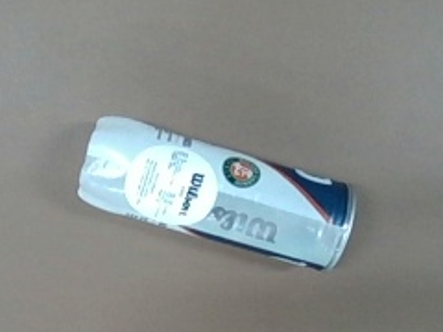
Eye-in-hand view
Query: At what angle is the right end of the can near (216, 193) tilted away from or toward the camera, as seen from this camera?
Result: 7° away from the camera
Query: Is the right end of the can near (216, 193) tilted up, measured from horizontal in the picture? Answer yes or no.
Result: no
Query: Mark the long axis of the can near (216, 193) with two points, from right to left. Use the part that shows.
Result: (348, 238) and (87, 149)
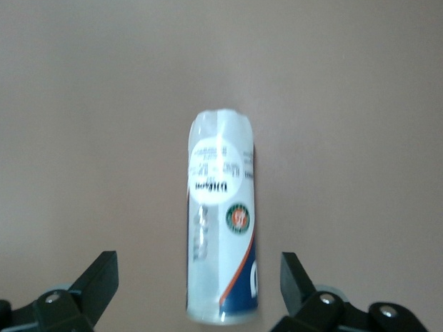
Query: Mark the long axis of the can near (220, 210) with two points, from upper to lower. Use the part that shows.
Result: (221, 109) and (220, 324)
